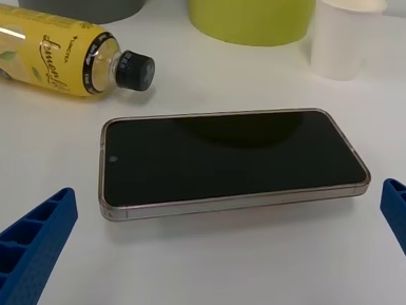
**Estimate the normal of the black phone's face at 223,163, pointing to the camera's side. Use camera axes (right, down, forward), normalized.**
(0.07, -0.75, -0.65)

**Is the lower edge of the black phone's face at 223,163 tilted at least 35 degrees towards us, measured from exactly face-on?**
Yes.

